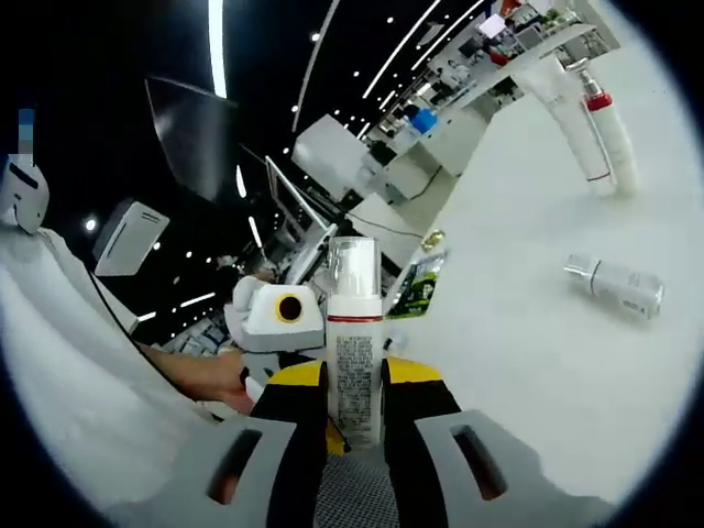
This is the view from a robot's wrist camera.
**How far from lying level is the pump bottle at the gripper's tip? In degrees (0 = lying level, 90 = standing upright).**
40°.

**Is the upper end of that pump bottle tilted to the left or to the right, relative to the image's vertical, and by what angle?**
Left by 1°.

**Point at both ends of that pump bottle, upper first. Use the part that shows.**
(353, 236) and (357, 449)

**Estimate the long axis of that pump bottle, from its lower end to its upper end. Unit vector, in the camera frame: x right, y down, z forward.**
x=-0.02, y=-1.00, z=0.02

